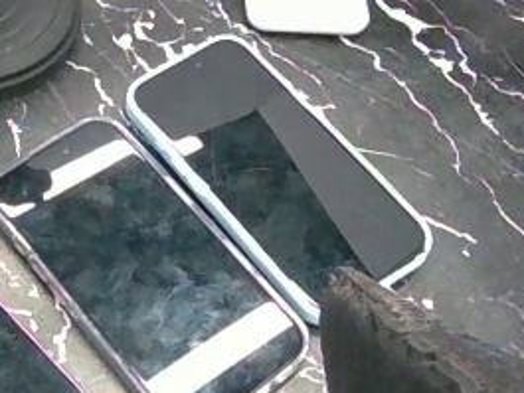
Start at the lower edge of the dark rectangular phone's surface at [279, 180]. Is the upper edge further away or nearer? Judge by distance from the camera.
Further away.
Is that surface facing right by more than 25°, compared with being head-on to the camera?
No.
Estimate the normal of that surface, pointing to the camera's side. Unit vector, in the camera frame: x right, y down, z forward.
x=0.20, y=-0.50, z=-0.84
